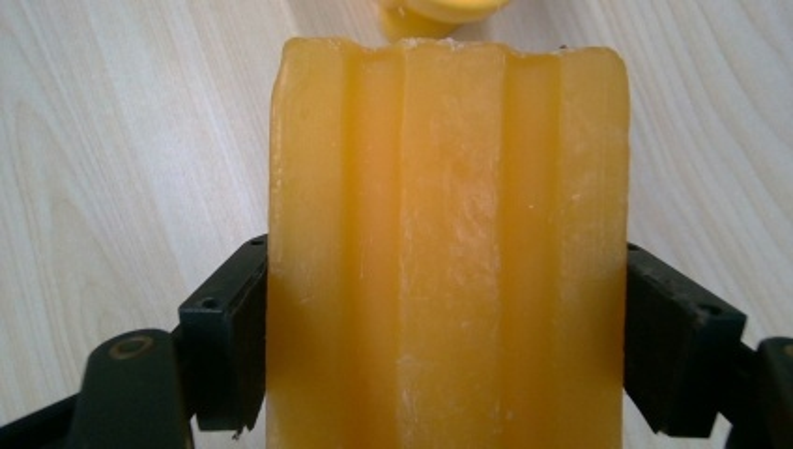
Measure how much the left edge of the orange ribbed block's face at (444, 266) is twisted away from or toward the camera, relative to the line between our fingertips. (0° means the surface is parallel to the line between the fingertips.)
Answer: 1° away from the camera.
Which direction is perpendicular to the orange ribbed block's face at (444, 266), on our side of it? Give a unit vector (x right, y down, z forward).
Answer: (-0.01, 0.01, -1.00)
